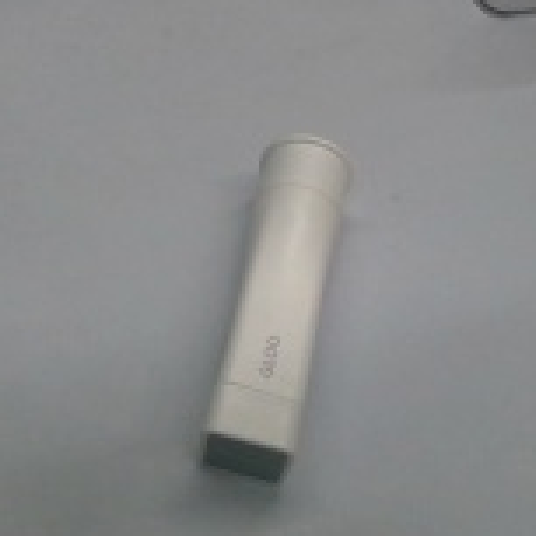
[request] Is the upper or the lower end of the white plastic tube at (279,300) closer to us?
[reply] The lower end.
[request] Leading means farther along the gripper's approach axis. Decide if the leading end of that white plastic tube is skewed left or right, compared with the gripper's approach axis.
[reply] Right.
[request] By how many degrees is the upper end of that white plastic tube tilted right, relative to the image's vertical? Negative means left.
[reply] 13
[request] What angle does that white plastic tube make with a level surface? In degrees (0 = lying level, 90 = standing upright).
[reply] 3 degrees.
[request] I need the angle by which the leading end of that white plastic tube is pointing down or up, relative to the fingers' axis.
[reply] 30 degrees up.
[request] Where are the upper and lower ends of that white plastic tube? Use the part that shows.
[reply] (315,136) and (239,473)
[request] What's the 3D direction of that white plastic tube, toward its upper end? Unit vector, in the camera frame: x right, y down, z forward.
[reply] (0.20, -0.80, 0.57)
